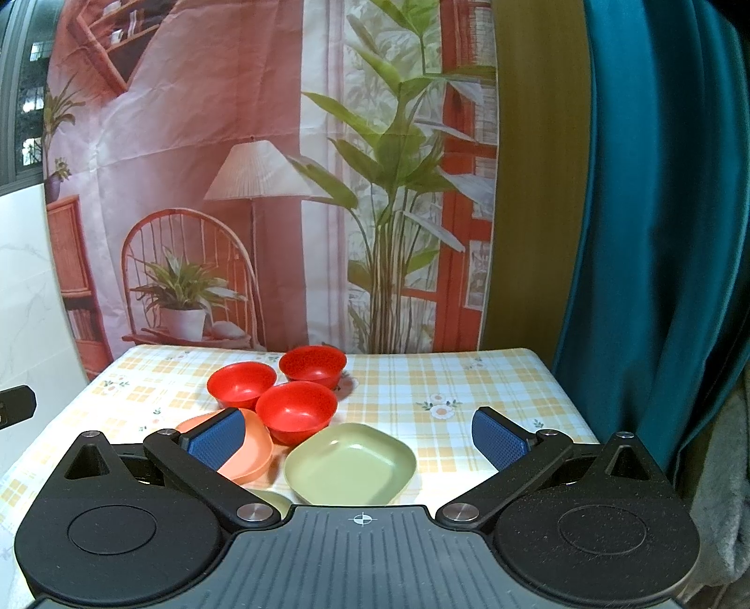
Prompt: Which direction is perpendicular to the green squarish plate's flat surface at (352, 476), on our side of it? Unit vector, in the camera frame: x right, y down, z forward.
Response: x=0.02, y=-0.91, z=-0.42

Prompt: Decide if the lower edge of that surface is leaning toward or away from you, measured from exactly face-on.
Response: Toward me

